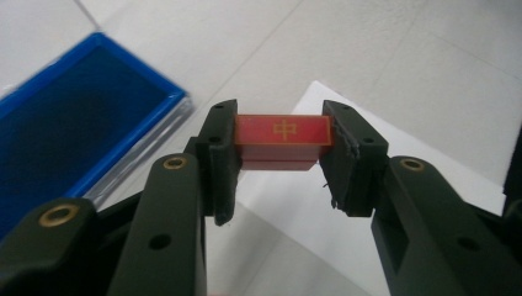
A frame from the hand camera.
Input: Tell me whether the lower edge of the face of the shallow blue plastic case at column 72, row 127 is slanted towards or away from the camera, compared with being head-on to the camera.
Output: towards
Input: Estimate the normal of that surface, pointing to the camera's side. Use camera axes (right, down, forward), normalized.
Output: x=0.07, y=-0.38, z=-0.92
